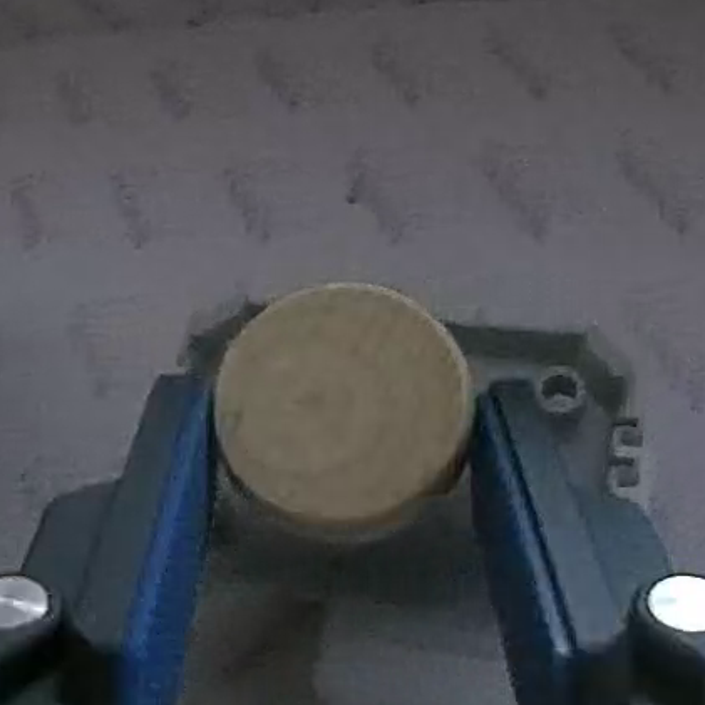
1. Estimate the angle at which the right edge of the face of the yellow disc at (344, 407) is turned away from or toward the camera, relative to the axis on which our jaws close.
1° toward.
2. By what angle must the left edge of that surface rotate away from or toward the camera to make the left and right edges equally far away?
0°.
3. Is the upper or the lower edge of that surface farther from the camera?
Upper.
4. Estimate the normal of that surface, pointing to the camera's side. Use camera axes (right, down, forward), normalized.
(0.01, -0.39, -0.92)
